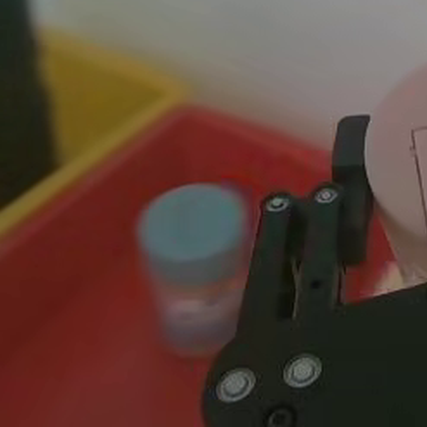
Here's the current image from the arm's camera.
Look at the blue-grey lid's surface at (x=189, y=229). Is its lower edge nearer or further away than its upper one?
nearer

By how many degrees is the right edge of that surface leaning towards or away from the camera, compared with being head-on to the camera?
towards the camera by 7°

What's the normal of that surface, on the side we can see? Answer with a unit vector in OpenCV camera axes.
(-0.07, -0.63, -0.78)

